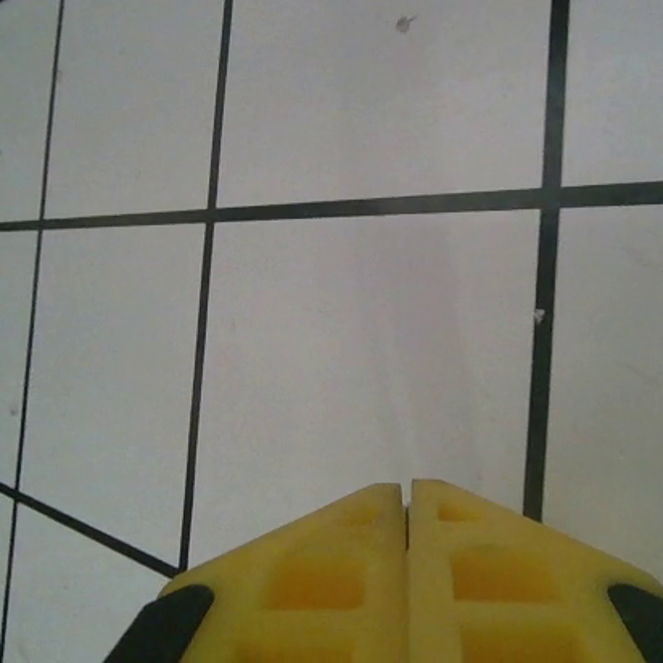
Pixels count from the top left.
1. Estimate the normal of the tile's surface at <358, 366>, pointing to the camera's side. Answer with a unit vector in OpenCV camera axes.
(-0.66, -0.02, -0.75)
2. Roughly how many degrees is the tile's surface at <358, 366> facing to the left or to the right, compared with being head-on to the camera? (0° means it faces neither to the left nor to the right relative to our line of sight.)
left by 39 deg
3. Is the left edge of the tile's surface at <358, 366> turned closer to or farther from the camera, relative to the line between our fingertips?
farther
